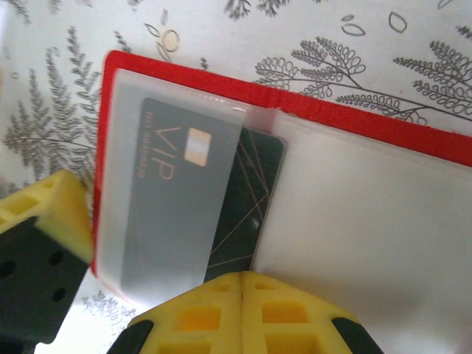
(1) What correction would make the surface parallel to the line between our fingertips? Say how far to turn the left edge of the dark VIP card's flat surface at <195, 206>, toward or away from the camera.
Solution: Turn it 28 deg toward the camera
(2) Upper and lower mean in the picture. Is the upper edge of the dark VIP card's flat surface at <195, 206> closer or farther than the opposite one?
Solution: Closer
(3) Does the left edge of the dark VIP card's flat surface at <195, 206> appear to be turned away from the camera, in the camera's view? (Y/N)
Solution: Y
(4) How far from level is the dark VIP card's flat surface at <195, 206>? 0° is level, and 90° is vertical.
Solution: 1 deg
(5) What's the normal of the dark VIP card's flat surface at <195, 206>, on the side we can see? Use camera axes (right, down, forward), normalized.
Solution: x=-0.47, y=0.18, z=-0.86
